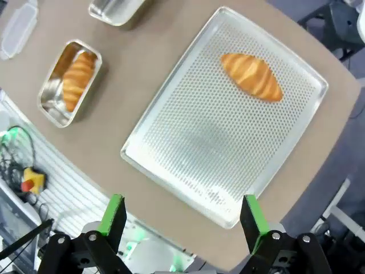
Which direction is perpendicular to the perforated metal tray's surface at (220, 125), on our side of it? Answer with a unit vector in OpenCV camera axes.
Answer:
(-0.11, 0.08, -0.99)
